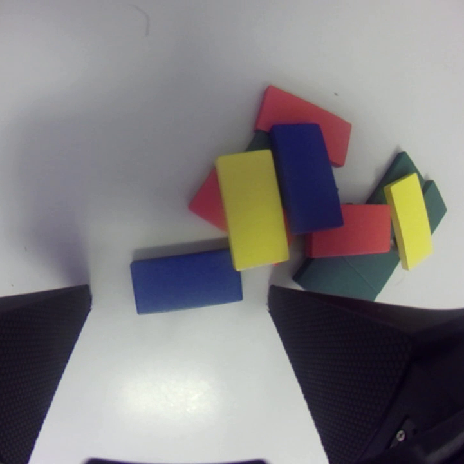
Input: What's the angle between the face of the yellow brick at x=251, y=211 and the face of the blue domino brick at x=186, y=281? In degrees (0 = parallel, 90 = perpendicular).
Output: 2 deg
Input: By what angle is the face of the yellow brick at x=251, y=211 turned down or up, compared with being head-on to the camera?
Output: 0 deg
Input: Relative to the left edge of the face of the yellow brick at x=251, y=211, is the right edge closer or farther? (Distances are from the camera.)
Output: farther
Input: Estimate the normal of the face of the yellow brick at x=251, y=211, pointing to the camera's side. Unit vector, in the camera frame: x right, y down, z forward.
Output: [0.14, 0.07, -0.99]
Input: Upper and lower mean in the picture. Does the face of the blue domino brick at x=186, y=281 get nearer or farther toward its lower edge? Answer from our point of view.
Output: farther
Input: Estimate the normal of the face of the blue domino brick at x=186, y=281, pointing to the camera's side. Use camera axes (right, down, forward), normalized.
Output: [0.18, 0.08, -0.98]
